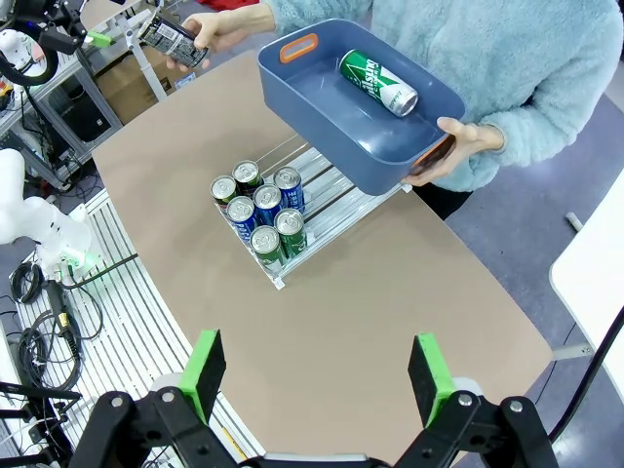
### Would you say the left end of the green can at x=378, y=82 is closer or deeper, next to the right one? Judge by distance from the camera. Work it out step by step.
Ends: left x=342, y=58; right x=413, y=108
Axis, right to left (right, down, forward): x=-0.67, y=-0.68, z=0.29
Result: deeper

